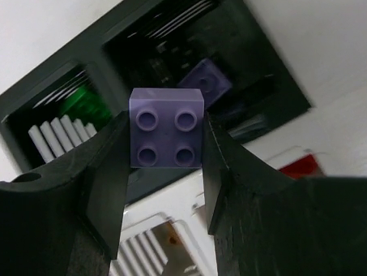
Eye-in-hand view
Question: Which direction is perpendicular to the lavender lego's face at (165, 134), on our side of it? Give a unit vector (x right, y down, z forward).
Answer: [0.05, 0.35, -0.94]

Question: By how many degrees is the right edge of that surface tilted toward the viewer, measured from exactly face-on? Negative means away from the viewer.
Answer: 0

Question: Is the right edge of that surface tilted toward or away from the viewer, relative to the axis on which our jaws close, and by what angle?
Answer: 3 degrees away

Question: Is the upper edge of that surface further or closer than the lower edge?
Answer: closer

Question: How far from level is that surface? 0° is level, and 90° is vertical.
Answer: 18 degrees

